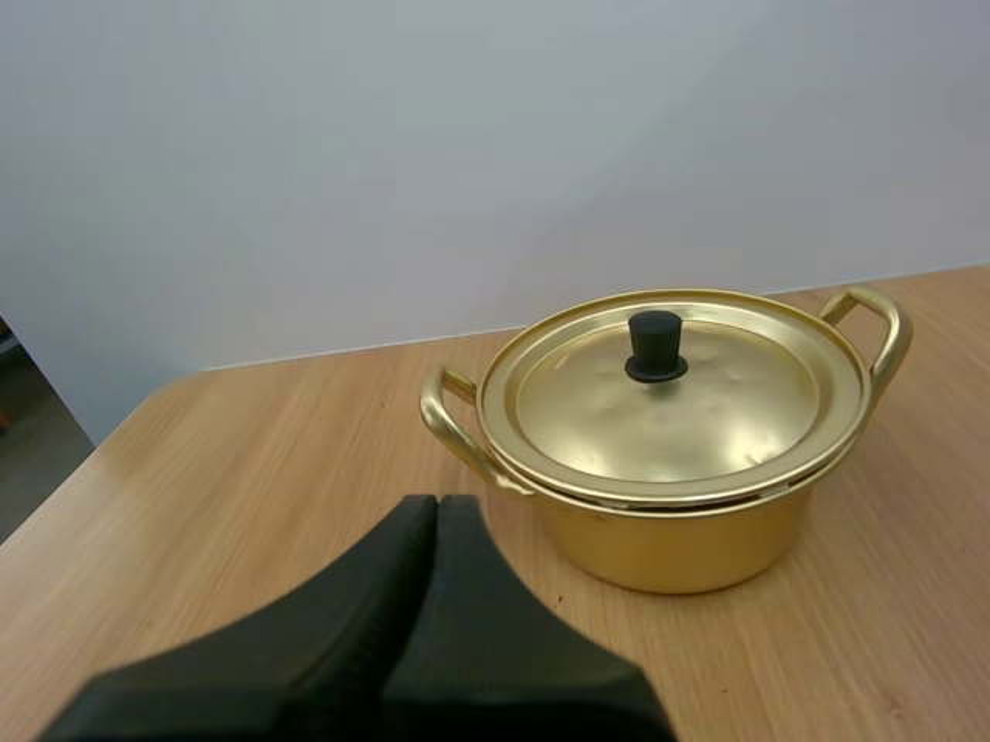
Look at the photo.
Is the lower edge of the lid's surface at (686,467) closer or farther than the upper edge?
closer
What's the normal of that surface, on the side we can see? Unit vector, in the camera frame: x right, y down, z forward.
x=-0.19, y=-0.84, z=-0.51
